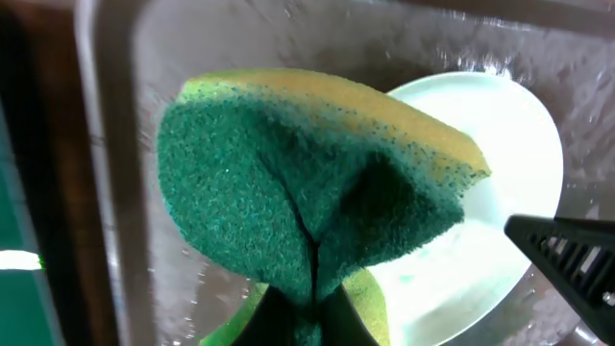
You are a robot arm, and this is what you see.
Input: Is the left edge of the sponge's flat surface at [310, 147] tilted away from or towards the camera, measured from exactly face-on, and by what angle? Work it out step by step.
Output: Normal (right, down, forward): [-0.11, 0.17, -0.98]
Result: away by 6 degrees
